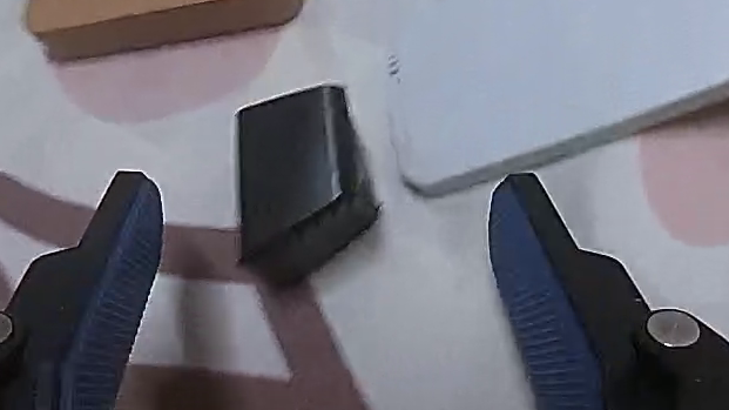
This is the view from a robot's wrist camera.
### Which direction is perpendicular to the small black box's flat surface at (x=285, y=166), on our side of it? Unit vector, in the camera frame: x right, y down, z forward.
(-0.35, -0.28, -0.90)

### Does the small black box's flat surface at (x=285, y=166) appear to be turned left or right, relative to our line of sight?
Left.

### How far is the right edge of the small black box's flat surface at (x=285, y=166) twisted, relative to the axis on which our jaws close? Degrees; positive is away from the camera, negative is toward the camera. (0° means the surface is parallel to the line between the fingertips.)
-23

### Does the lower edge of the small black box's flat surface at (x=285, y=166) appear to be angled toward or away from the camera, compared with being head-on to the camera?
Toward the camera.

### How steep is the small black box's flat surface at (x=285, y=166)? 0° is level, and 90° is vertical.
8°.

